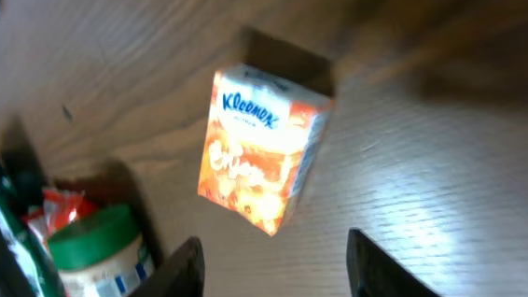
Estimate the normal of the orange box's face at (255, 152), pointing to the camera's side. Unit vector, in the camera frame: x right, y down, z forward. (-0.44, 0.38, -0.82)
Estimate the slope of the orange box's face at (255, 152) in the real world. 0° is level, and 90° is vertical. 6°
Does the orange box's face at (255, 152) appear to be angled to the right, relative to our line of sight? No
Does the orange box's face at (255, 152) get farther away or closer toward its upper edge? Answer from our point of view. Closer
